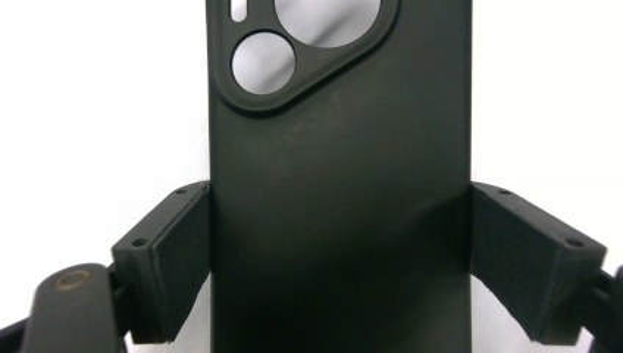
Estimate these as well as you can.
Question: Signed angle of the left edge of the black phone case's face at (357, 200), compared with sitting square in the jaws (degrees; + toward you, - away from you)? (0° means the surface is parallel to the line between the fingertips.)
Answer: 1

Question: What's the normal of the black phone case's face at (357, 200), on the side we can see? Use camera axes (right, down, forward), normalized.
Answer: x=0.02, y=0.06, z=-1.00

